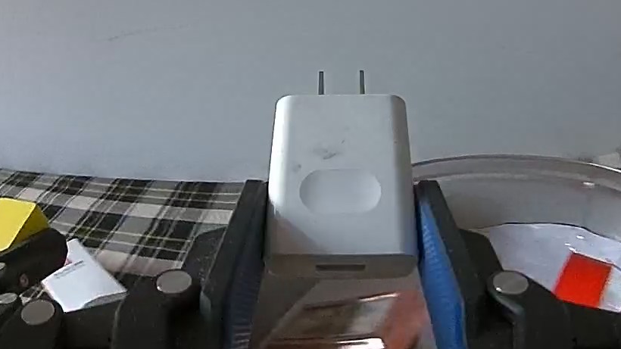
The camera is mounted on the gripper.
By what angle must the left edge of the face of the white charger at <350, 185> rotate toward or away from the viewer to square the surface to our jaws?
turn it 3 deg away from the viewer
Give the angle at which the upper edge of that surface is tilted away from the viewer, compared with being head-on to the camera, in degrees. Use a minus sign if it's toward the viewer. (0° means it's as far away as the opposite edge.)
21
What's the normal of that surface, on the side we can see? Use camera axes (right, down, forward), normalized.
(0.00, -0.37, -0.93)
